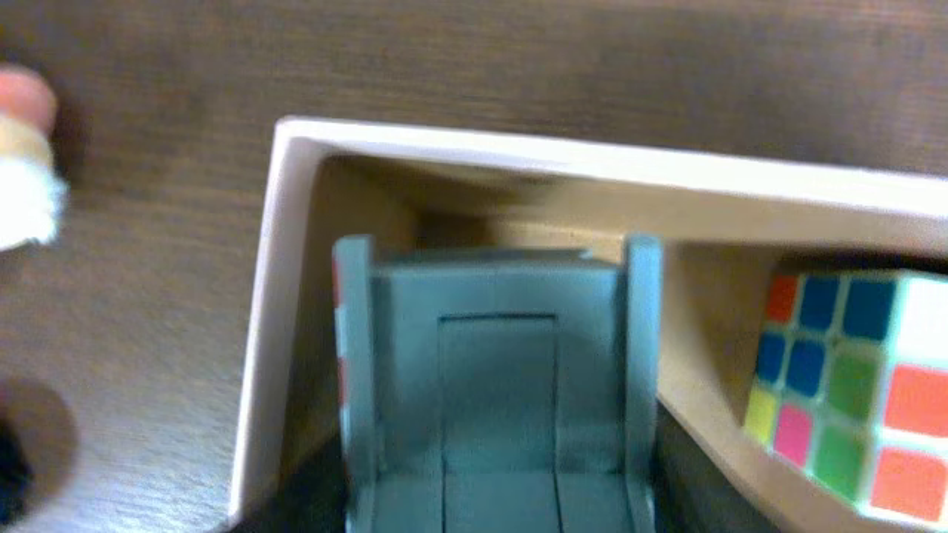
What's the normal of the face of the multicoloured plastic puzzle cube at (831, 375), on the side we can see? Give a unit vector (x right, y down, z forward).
[-0.98, -0.17, 0.09]
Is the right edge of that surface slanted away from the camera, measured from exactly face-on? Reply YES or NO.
NO
